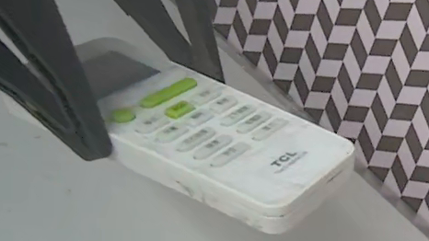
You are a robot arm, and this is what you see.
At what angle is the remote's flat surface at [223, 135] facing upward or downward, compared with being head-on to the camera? upward by 53 deg
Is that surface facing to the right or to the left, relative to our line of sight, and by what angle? to the left by 4 deg
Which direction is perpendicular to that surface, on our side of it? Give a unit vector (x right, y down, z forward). (-0.05, -0.81, -0.58)
